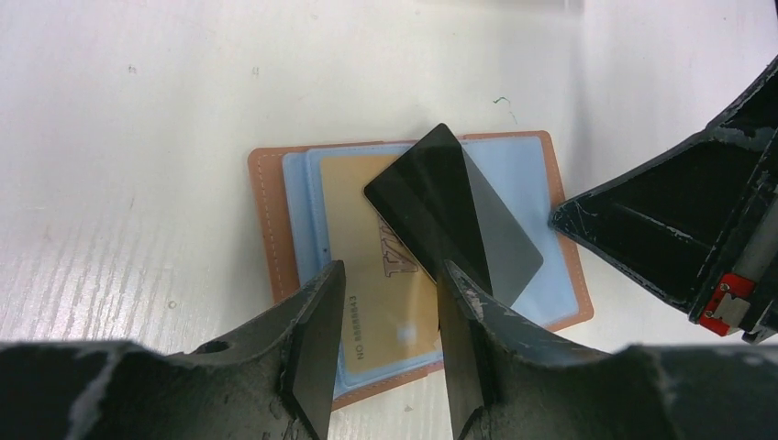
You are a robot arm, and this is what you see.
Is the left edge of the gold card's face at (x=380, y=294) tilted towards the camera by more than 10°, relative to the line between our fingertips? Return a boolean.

true

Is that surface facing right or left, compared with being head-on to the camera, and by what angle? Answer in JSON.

{"direction": "right", "degrees": 20}

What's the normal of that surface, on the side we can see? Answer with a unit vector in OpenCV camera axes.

x=0.37, y=-0.12, z=-0.92

